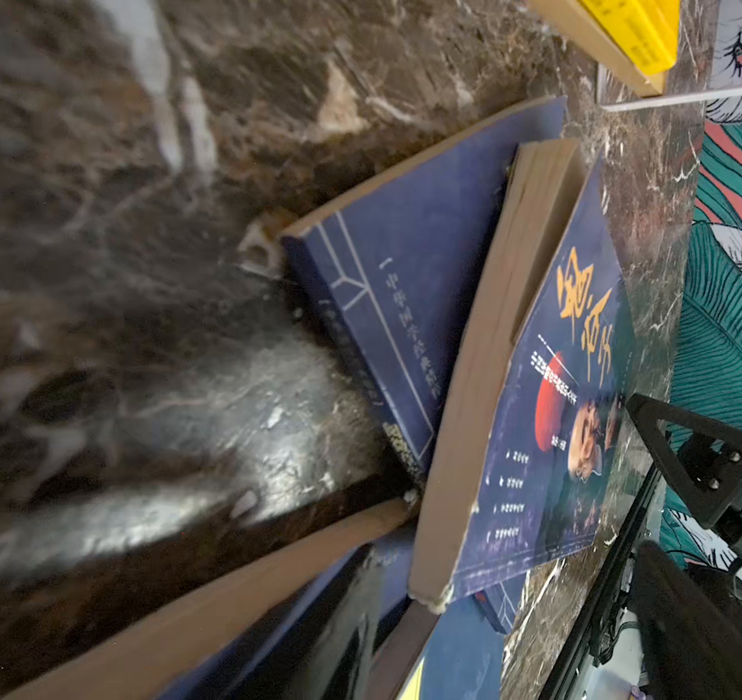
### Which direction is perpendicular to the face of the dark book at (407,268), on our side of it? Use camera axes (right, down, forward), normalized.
x=0.65, y=0.14, z=-0.75

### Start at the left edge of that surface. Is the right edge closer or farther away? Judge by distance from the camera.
Farther away.

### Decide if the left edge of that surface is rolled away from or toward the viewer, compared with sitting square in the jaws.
Toward the viewer.

